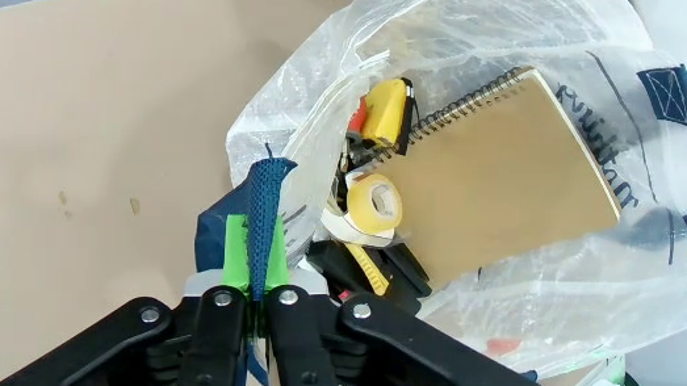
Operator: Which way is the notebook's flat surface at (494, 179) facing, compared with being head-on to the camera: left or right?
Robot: left
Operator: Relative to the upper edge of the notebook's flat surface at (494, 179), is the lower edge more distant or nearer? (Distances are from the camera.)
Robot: more distant
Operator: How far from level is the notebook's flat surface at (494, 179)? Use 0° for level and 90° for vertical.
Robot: 72°
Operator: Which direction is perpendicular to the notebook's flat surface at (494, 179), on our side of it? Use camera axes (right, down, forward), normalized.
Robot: (-0.52, 0.62, -0.59)
